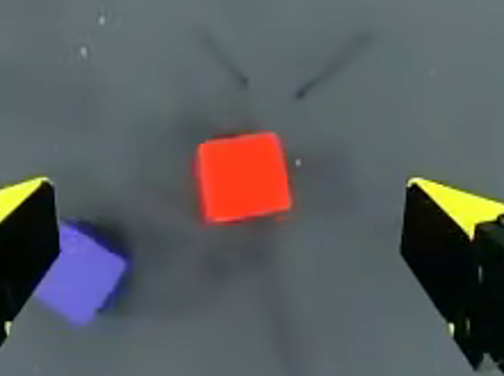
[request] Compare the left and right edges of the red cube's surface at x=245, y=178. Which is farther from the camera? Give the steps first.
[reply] Normal (right, down, forward): (0.18, -0.12, -0.98)
Result: the right edge
